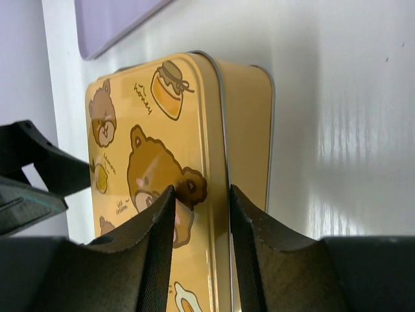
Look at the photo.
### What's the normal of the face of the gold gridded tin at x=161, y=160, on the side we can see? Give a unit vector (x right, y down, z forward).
x=-0.71, y=0.11, z=-0.69

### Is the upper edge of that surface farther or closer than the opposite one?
closer

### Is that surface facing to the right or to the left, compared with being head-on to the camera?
left

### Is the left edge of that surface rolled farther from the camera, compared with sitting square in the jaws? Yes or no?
yes

